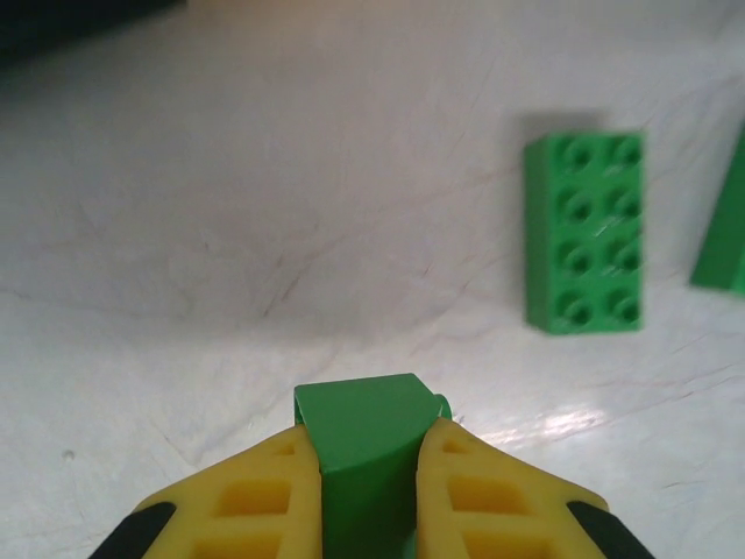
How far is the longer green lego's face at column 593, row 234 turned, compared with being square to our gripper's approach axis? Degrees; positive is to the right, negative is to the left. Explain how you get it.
Normal (right, down, forward): (0.02, 0.08, -1.00)
Fingers: (-0.02, -0.44, 0.90)
Result: 0

